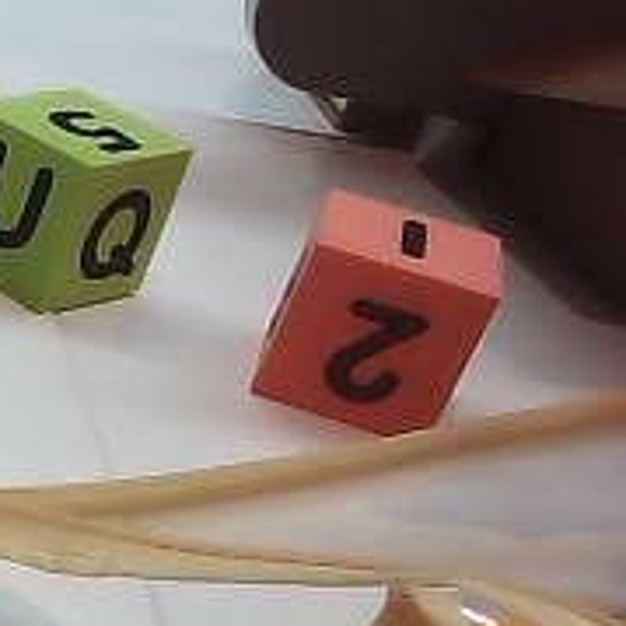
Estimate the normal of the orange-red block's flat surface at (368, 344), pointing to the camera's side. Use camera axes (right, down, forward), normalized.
x=-0.08, y=0.40, z=-0.91
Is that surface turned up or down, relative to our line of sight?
down
